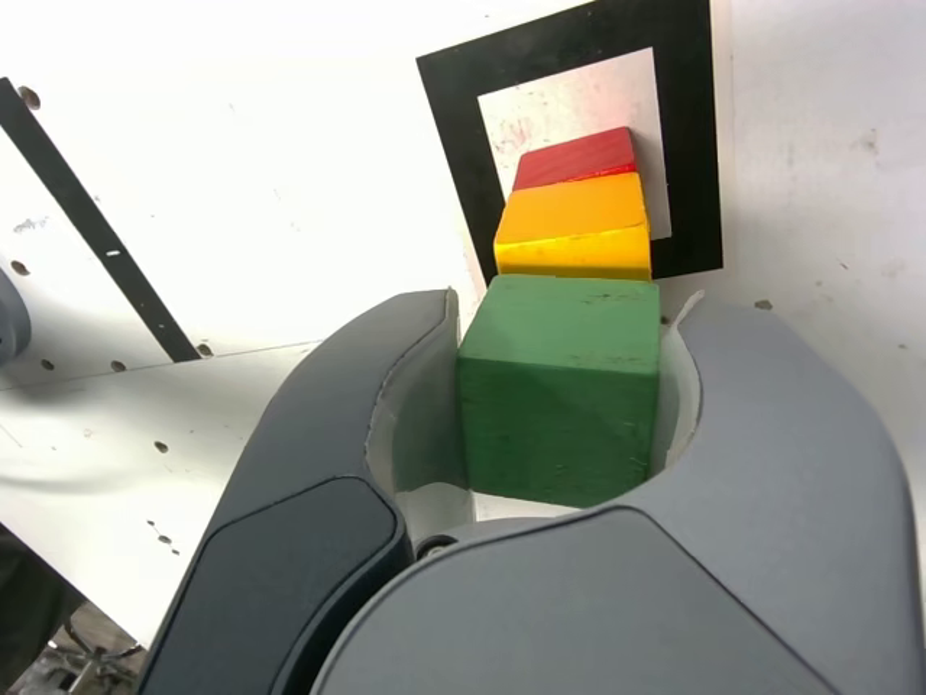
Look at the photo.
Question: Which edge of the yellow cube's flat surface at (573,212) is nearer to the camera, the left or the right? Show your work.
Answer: Normal (right, down, forward): (-0.24, -0.80, -0.55)
Result: right

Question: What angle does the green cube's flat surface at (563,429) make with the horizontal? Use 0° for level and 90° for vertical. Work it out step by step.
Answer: Normal (right, down, forward): (-0.27, 0.46, -0.84)
Up: (-0.17, 0.59, -0.79)
Result: 10 degrees

